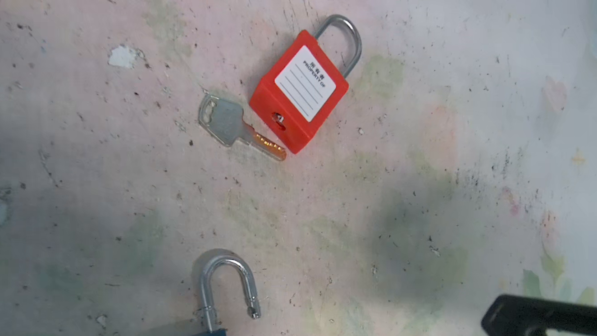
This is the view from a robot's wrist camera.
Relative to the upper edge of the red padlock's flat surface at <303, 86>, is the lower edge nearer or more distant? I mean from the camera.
Nearer.
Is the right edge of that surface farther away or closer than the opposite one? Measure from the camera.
Farther away.
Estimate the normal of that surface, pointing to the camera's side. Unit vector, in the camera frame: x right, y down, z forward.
[0.45, -0.34, -0.83]
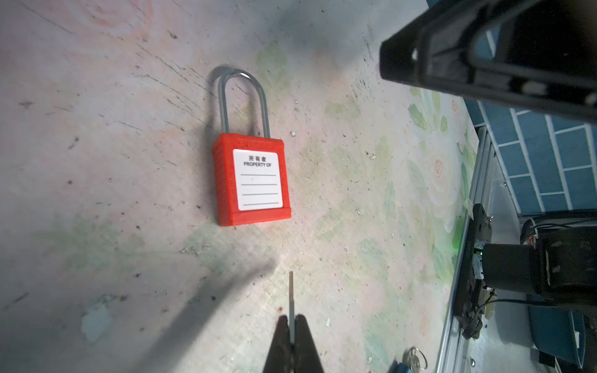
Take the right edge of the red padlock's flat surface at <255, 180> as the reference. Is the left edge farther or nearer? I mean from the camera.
Nearer.
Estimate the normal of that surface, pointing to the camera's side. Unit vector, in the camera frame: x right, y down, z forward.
[0.59, -0.16, -0.79]
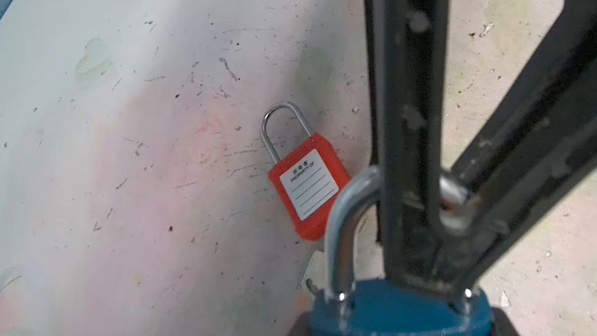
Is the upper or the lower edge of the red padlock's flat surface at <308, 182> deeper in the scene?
Upper.
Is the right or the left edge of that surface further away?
Left.
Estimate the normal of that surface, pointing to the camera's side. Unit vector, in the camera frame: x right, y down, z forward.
[-0.45, -0.25, -0.86]
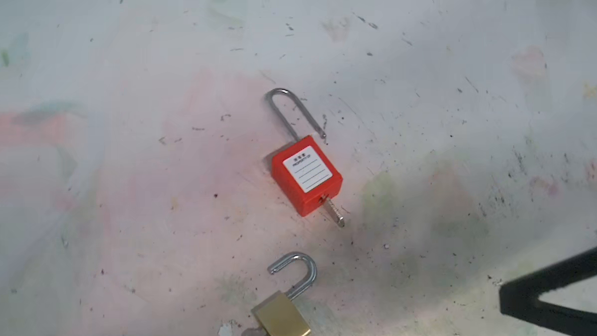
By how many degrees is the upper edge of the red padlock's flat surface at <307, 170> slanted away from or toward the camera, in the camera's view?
Away by 35°.
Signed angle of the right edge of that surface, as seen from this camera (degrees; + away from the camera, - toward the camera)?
8
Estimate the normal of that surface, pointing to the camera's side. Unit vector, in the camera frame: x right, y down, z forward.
[0.09, -0.58, -0.81]
